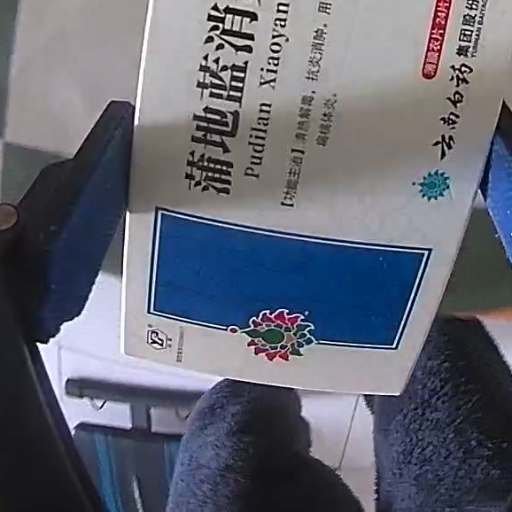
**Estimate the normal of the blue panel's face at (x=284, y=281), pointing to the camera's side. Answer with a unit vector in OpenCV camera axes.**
[-0.06, 0.55, -0.83]

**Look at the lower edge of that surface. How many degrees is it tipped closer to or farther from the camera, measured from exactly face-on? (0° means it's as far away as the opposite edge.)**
farther by 36°

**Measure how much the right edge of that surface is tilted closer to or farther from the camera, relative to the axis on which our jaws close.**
0°

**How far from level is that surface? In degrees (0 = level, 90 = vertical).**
11°

